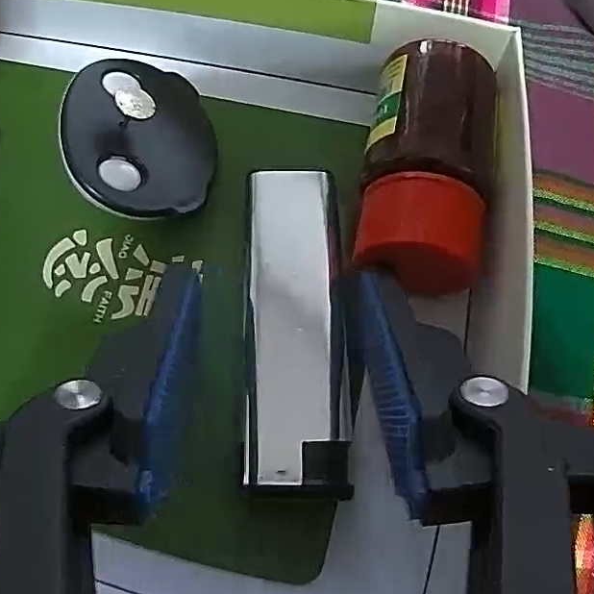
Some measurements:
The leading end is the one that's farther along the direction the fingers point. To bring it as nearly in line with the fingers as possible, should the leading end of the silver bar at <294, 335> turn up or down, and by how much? Turn it 37 deg down.
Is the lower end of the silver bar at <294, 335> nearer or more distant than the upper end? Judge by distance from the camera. Nearer.
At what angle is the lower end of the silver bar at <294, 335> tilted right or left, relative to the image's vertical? 0 deg.
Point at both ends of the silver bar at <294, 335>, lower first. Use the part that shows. <294, 498> and <294, 170>
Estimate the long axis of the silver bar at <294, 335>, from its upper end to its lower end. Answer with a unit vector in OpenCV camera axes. x=0.01, y=0.93, z=-0.37
